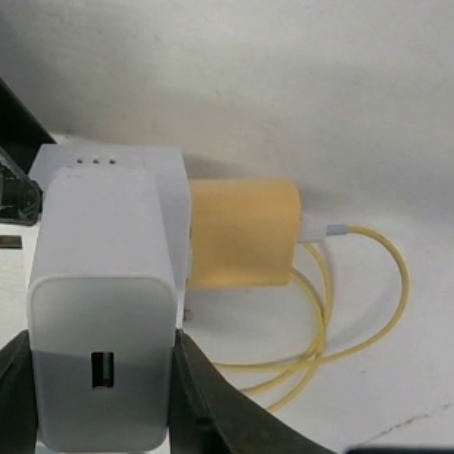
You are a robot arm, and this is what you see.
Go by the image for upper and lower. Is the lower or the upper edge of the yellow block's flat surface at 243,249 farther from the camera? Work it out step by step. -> Normal (right, down, forward): (0.27, 0.32, -0.91)
Result: lower
